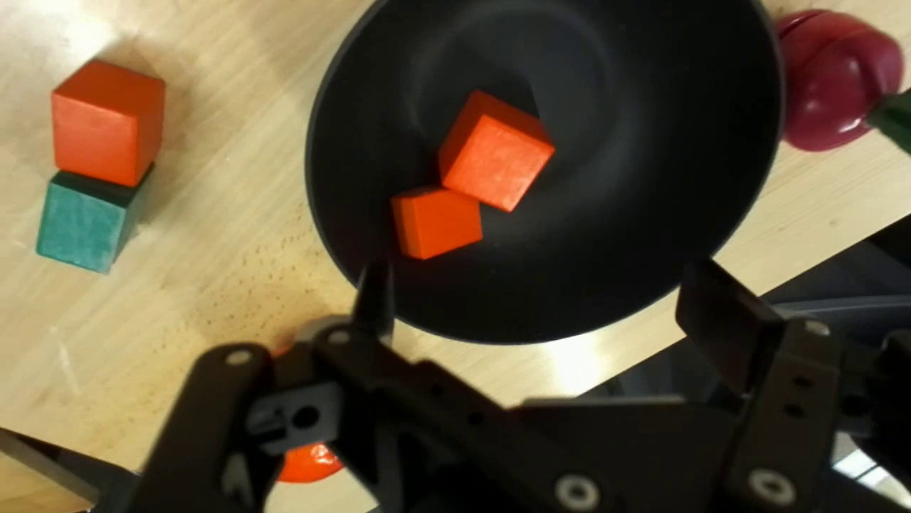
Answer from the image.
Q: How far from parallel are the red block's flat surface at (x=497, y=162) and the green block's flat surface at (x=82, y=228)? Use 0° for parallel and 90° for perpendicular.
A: 4 degrees
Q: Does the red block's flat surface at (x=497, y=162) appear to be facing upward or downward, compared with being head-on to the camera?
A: down
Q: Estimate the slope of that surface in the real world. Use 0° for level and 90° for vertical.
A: 3 degrees
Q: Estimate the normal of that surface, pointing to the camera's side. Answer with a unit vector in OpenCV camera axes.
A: x=0.05, y=0.61, z=-0.79
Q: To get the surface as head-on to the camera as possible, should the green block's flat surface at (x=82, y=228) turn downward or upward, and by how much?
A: turn it 40 degrees up
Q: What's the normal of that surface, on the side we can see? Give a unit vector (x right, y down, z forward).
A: x=0.11, y=0.63, z=-0.77
